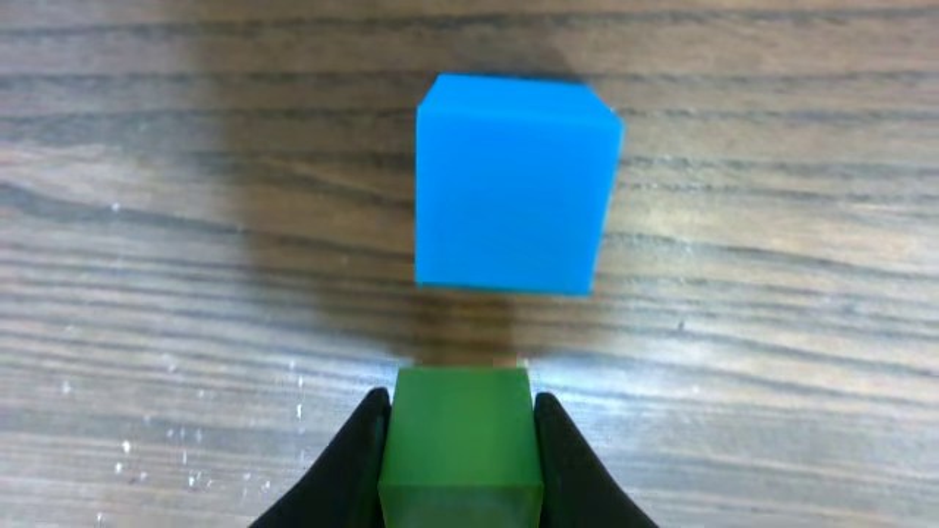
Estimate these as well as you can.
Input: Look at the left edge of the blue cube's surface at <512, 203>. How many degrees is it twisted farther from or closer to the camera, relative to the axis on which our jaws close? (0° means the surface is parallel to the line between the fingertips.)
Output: farther from the camera by 4 degrees
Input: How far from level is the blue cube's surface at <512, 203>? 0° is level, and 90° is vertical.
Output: 5 degrees
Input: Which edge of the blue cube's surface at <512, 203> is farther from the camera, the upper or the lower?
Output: the lower edge
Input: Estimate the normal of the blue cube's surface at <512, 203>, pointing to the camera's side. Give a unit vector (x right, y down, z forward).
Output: [-0.08, 0.41, -0.91]
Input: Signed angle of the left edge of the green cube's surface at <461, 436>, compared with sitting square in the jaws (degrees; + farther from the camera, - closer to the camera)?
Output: 1
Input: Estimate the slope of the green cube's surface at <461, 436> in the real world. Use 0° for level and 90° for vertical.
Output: 82 degrees
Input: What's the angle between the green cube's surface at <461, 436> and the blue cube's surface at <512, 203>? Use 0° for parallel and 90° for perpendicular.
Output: 78 degrees
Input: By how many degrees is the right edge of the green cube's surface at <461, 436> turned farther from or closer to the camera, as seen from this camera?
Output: closer to the camera by 1 degree
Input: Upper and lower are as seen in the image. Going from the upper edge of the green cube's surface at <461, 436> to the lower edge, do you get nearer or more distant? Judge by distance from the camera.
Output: nearer
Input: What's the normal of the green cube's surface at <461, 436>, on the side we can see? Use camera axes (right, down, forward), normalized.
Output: [0.00, -0.81, -0.59]
